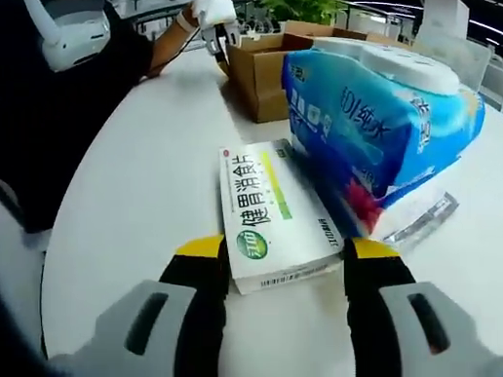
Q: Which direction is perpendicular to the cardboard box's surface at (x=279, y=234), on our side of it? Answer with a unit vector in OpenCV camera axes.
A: x=-0.05, y=-0.69, z=-0.72
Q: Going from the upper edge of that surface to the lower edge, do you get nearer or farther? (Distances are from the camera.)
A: Nearer.
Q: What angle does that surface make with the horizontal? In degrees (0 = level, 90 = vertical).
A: 2 deg.
